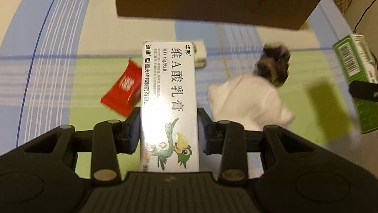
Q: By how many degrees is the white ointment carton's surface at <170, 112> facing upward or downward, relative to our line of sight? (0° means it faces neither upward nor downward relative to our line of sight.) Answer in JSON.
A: {"direction": "up", "degrees": 13}
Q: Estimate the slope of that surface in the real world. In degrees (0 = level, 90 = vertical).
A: 8°
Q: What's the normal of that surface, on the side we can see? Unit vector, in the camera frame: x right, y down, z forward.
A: [0.10, -0.25, -0.96]
